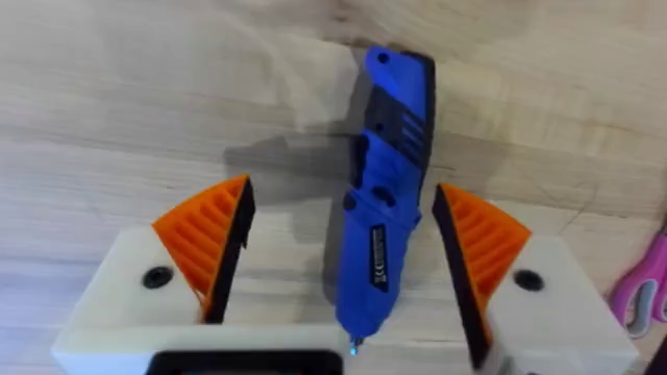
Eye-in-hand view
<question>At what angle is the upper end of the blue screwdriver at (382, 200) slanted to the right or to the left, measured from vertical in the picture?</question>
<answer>To the right by 9 degrees</answer>
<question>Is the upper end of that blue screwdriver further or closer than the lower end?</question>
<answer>Closer</answer>
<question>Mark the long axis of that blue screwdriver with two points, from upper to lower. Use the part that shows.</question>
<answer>(407, 49) and (357, 355)</answer>
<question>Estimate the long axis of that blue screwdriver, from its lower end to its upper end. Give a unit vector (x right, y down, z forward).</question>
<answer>x=0.13, y=-0.97, z=-0.22</answer>
